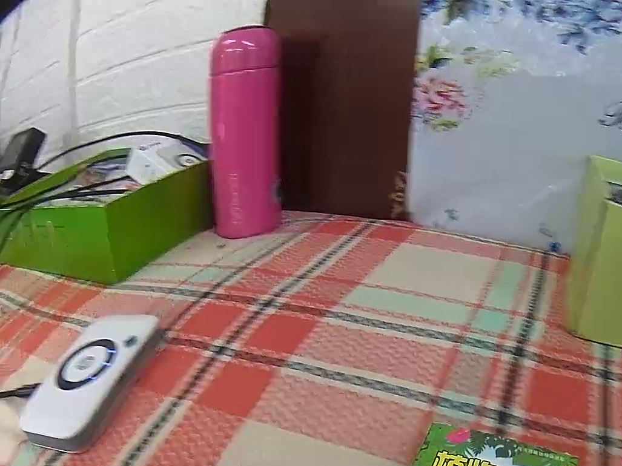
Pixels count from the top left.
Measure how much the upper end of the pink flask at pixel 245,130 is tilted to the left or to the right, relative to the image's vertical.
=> 2° to the right.
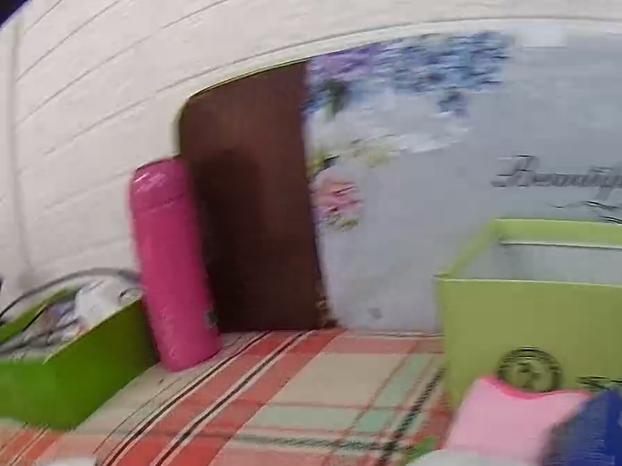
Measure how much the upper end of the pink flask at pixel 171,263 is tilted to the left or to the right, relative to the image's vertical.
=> 8° to the left.
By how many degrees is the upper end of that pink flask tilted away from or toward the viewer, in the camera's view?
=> 5° toward the viewer.
